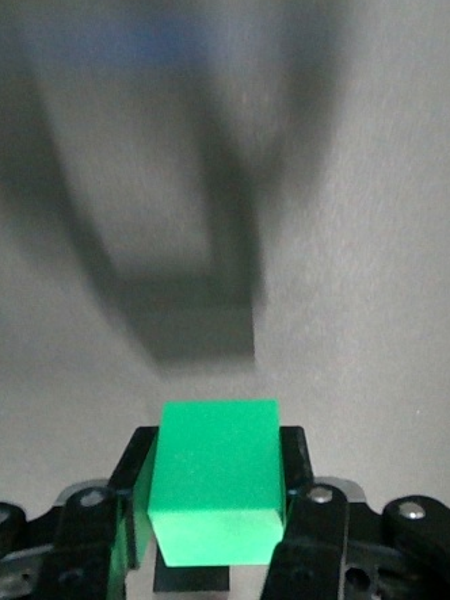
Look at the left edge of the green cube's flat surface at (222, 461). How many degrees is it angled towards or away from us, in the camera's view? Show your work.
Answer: Normal (right, down, forward): (-0.03, -0.79, -0.62)
Result: Away from us by 2 degrees
